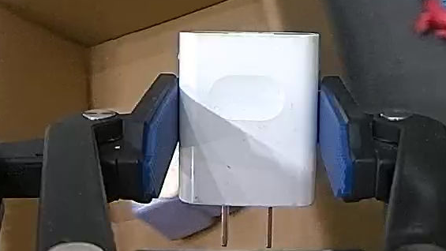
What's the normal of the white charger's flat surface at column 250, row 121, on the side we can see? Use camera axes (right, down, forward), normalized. [-0.10, 0.18, -0.98]
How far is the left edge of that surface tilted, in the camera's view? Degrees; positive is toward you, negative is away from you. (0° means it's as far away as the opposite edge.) -3
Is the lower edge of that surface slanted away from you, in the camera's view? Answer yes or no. yes
